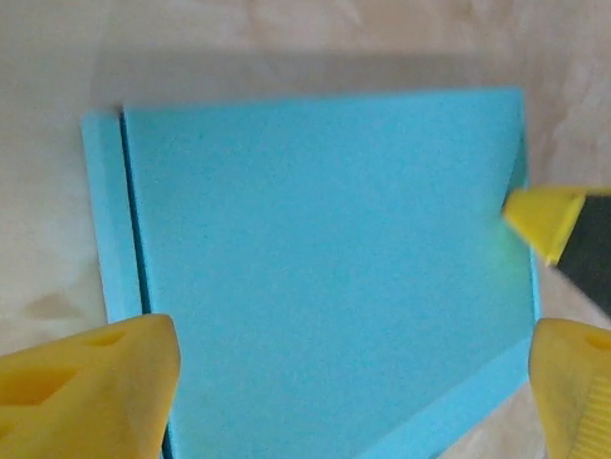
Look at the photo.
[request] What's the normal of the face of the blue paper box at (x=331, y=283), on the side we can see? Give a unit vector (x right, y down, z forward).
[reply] (0.56, 0.10, -0.82)
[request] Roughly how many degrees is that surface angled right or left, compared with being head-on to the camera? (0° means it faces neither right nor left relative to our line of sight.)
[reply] right by 38°
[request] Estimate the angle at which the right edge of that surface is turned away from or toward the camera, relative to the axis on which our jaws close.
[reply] away by 39°
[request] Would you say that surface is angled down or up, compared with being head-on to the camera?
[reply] down
